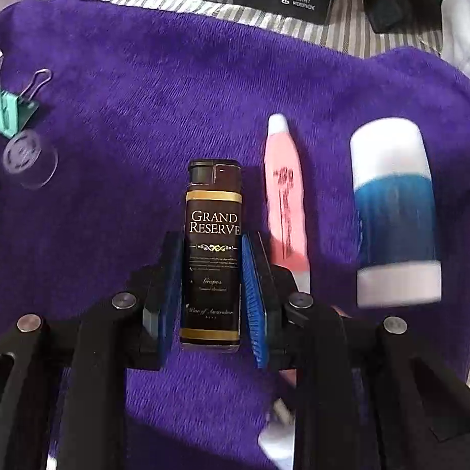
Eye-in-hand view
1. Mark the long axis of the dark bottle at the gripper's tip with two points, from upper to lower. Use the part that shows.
216,159 and 207,351
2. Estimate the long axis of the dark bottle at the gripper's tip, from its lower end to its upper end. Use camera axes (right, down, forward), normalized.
[0.02, -0.99, 0.16]
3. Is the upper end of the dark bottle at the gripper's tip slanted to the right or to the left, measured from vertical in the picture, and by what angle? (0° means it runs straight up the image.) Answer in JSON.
{"direction": "right", "degrees": 2}
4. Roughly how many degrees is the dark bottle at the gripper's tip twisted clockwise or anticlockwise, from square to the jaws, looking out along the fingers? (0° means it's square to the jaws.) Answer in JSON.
{"direction": "clockwise", "degrees": 3}
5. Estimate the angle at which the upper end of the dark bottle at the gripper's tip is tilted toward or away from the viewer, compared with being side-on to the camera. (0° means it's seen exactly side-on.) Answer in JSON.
{"direction": "away", "degrees": 6}
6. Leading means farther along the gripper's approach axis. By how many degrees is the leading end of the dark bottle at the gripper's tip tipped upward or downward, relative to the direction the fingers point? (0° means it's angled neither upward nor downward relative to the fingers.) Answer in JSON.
{"direction": "up", "degrees": 52}
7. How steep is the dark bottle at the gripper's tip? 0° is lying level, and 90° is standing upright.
3°
